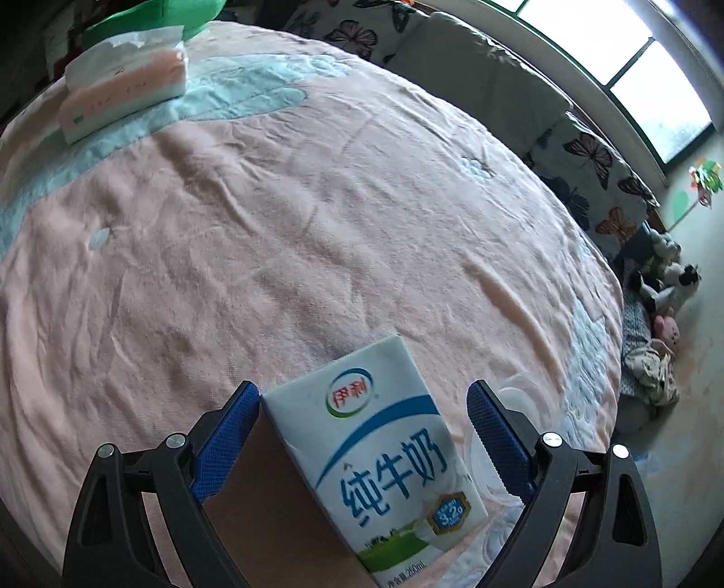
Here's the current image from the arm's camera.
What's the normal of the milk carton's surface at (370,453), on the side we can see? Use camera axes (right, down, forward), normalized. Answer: (0.33, -0.38, -0.86)
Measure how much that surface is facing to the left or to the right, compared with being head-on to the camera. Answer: 21° right.
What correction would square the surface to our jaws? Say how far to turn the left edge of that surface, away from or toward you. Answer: Turn it 18° away from me.
